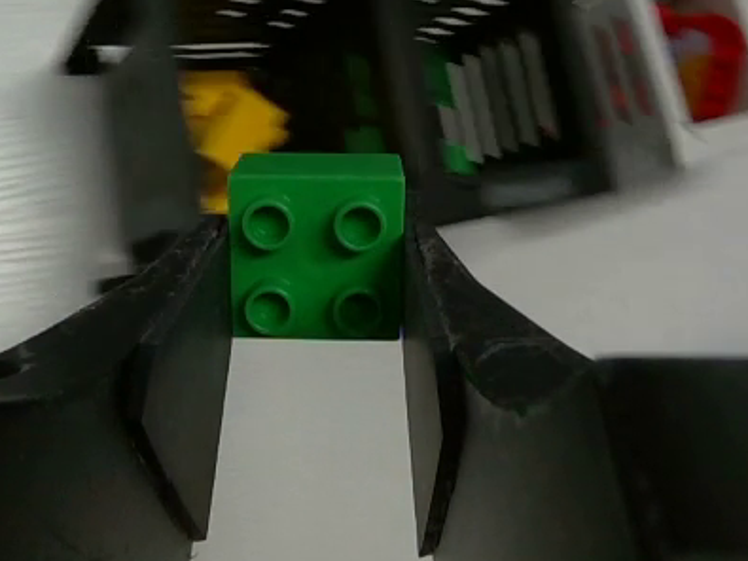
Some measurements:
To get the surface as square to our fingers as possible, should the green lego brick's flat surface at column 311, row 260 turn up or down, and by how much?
Turn it 45 deg down
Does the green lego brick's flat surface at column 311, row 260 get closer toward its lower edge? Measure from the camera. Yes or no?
No
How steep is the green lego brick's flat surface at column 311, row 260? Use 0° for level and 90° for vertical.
34 deg
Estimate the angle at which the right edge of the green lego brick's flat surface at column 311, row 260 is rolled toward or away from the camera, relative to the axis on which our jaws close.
1 deg away
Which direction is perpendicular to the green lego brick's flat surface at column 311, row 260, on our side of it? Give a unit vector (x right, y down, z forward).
(0.05, 0.27, -0.96)
